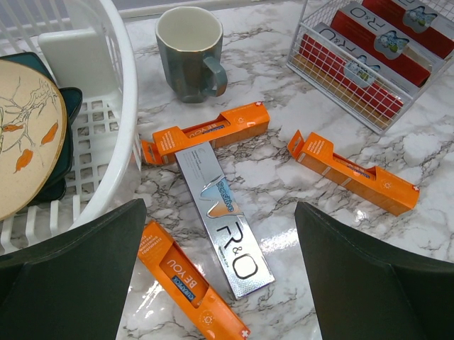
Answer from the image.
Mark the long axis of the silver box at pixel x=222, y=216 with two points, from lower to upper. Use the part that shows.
x=253, y=291 and x=193, y=145
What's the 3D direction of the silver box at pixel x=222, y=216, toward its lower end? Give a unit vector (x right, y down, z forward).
x=0.38, y=0.84, z=-0.38
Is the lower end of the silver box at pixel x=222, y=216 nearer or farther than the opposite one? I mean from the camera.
Nearer.
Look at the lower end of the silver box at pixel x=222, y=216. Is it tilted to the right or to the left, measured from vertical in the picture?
Right.
